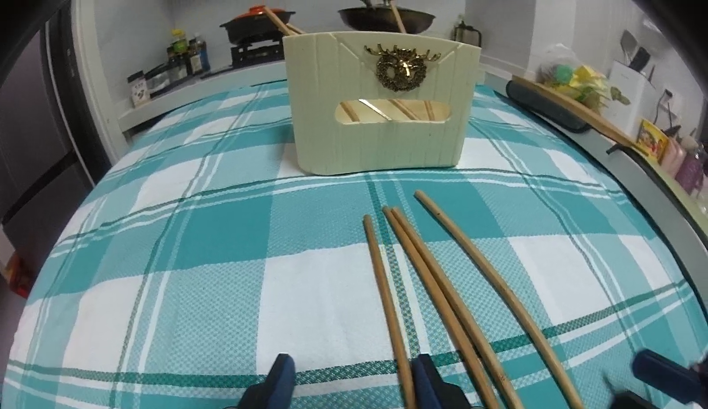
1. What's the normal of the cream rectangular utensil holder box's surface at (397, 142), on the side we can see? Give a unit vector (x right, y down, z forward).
(0.21, 0.57, -0.79)
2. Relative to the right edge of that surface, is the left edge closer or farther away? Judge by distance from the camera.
Closer.
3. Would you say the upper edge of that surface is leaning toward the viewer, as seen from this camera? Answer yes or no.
Yes.
